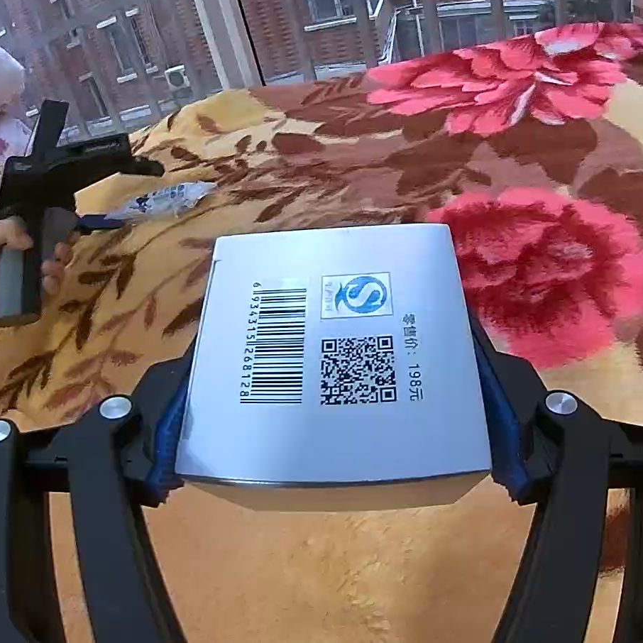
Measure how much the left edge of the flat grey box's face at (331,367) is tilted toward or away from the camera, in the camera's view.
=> away by 7 degrees
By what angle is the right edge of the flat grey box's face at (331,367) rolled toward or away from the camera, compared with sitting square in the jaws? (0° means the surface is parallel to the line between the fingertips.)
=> toward by 6 degrees
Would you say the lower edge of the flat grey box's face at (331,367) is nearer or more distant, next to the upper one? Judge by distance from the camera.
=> nearer
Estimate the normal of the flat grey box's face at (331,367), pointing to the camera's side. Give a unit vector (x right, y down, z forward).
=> (-0.14, -0.49, -0.86)
